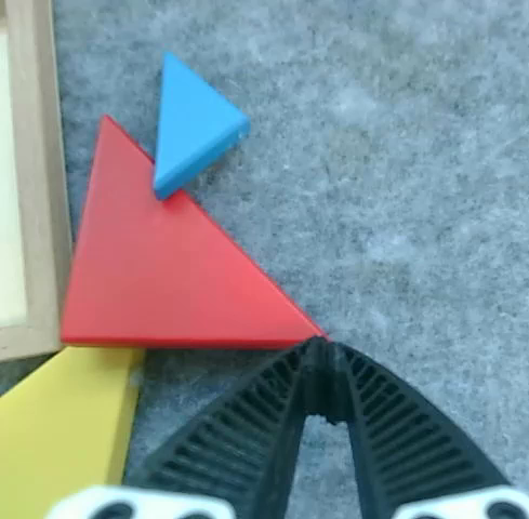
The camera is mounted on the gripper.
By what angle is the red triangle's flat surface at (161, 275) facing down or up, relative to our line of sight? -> up by 16°
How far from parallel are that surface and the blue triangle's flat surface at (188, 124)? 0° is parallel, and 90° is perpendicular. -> 1°
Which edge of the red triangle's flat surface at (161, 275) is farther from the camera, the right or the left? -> left
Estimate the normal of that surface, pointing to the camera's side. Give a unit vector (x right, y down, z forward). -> x=-0.14, y=-0.29, z=-0.95
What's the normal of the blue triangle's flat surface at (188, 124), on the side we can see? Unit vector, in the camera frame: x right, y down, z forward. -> x=-0.12, y=-0.30, z=-0.95
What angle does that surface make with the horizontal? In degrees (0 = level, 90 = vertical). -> 13°
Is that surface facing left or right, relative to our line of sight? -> left
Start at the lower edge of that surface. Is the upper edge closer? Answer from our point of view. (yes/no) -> no
